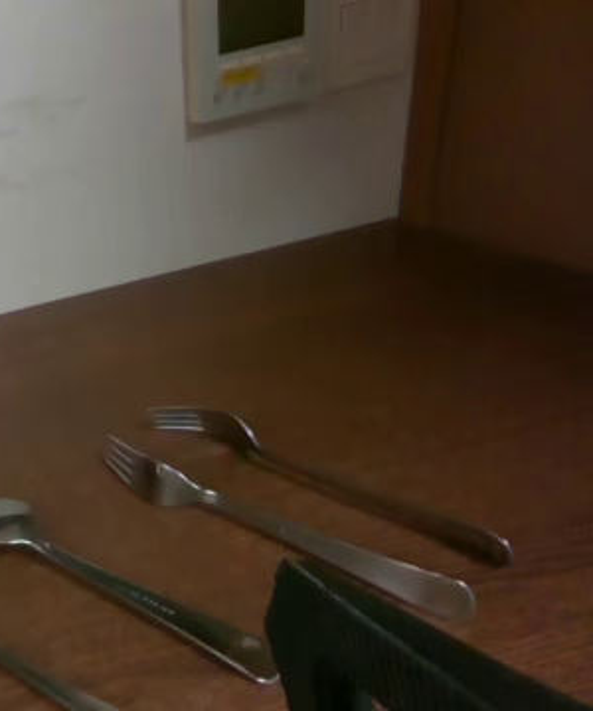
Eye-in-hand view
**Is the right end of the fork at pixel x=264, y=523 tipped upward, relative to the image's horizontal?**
No.

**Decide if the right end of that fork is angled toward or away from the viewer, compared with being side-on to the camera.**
Toward.

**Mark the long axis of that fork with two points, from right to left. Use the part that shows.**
x=474, y=608 and x=102, y=458

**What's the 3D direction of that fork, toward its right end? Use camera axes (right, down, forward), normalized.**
[0.92, 0.22, -0.32]

